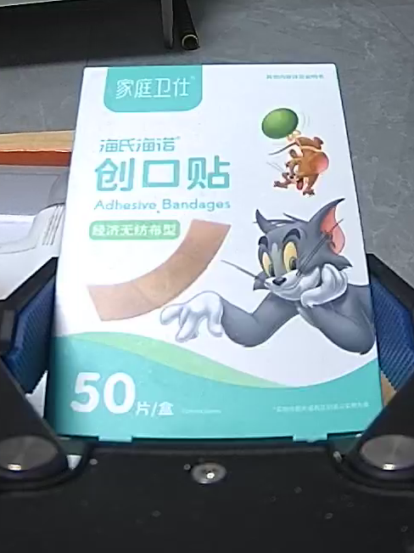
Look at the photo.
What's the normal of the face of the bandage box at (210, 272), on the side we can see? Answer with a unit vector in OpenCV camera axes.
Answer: (-0.02, -0.40, -0.92)
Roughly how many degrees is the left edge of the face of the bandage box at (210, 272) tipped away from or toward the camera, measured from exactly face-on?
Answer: 1 deg away from the camera.
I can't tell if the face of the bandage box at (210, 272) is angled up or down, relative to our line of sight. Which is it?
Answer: Up.
